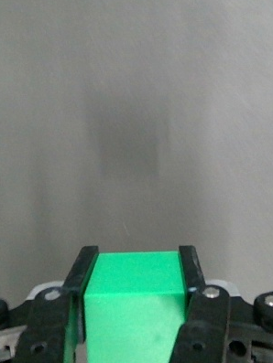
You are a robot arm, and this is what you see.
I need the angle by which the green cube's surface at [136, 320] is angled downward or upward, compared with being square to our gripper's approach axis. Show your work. Normal (right, down, forward): (0.01, 0.19, -0.98)
Fingers: (0.07, -0.18, 0.98)
Result: 0°
